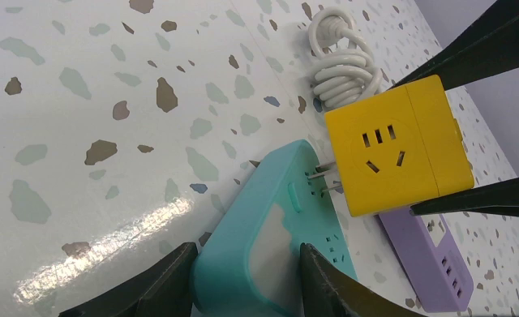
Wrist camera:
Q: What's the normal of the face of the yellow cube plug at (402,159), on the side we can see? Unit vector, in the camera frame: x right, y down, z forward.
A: (-0.39, -0.17, -0.91)
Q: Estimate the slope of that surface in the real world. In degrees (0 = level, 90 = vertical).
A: 60°.
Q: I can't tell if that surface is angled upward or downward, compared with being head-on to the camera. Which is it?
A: Up.
